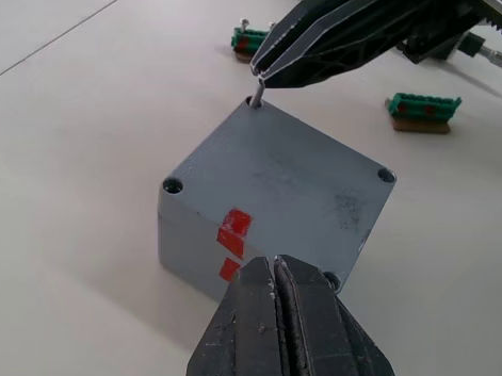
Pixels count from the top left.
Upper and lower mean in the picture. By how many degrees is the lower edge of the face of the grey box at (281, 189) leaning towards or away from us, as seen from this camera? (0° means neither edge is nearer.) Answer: Towards by 39°
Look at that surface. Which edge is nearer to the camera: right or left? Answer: Left
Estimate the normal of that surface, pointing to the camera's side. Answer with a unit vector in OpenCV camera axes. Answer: [0.21, -0.61, -0.76]
